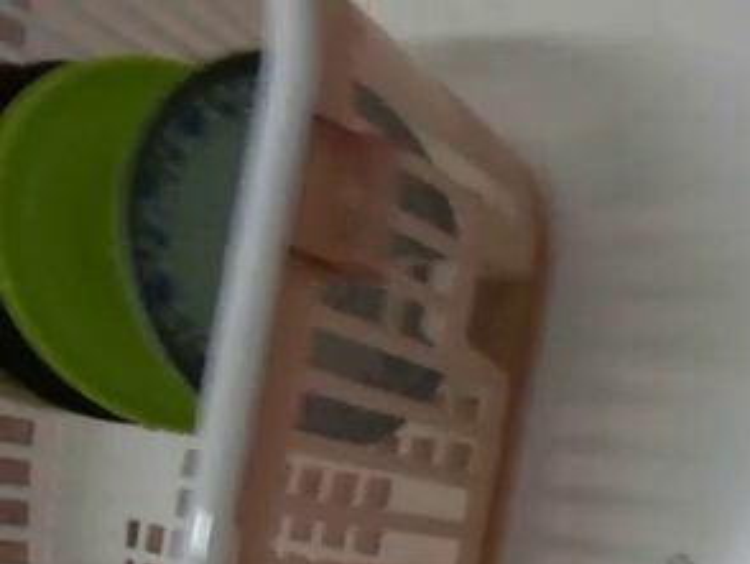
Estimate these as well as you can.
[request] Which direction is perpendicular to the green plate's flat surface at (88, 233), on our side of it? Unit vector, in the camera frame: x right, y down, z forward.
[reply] [0.58, -0.04, -0.82]
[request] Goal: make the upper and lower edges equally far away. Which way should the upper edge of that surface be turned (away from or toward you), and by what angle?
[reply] turn it toward me by 5°
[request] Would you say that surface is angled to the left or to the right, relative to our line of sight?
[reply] to the right
